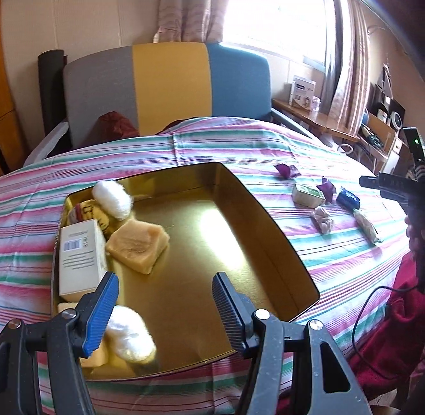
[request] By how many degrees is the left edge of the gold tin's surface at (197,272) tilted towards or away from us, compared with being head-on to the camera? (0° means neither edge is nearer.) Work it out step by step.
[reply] Normal (right, down, forward): [0.11, -0.73, -0.68]
Result: towards us by 4°
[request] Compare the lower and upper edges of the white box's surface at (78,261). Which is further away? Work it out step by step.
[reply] Normal (right, down, forward): [0.14, -0.71, -0.69]
Result: the upper edge
